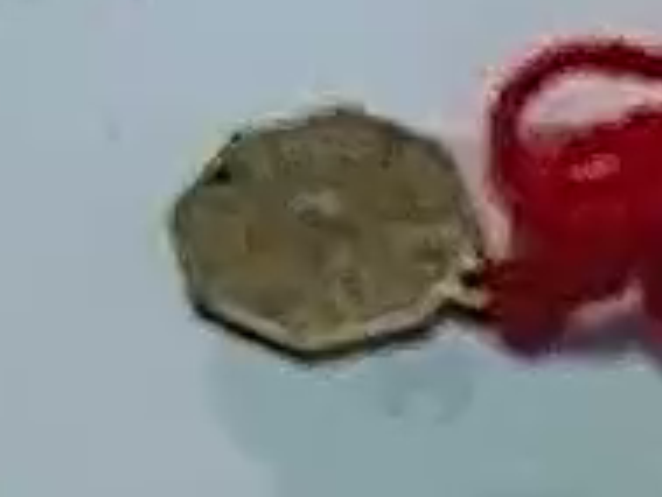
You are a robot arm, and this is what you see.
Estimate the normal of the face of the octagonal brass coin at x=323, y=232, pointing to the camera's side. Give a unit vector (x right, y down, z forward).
x=-0.04, y=-0.62, z=-0.79
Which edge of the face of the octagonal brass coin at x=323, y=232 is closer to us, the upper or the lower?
Lower
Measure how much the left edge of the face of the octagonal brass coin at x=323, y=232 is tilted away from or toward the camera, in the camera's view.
Away by 3°
